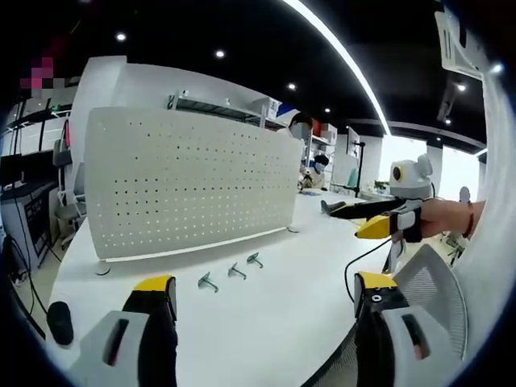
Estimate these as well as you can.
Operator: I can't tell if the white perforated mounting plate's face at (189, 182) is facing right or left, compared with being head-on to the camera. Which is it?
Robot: Right.
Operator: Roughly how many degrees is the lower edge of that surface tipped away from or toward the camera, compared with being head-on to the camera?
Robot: 10 degrees away.
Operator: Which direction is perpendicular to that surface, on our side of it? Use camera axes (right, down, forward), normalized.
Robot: (0.63, 0.22, -0.74)
